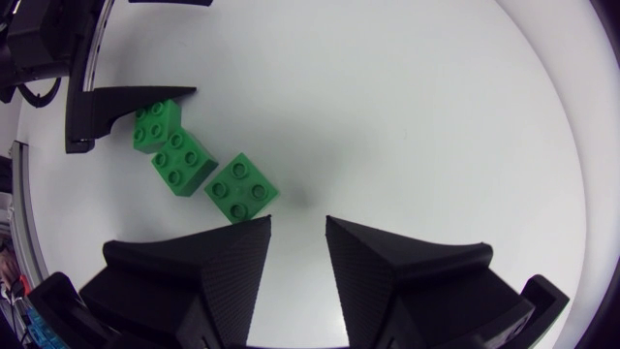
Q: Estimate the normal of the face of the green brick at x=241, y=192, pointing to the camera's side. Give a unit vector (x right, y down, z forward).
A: [0.05, -0.10, -0.99]
